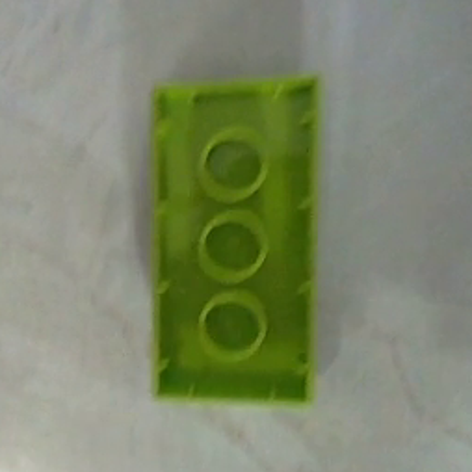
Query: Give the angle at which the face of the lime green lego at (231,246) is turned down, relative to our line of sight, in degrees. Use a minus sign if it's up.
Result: 2
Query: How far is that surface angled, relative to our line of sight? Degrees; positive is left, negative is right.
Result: 0
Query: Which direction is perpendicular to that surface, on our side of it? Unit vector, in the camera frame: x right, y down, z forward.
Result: [0.01, 0.02, -1.00]
